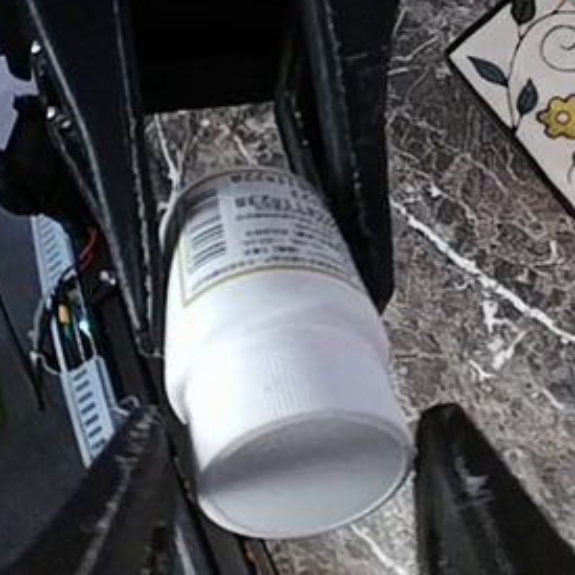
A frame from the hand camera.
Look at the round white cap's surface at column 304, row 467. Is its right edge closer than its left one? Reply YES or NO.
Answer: NO
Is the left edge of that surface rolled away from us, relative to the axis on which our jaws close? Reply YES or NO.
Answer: NO
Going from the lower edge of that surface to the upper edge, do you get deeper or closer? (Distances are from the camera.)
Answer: closer
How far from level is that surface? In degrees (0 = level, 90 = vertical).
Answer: 67°
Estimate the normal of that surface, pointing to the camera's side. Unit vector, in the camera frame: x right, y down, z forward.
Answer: [0.15, 0.59, -0.79]
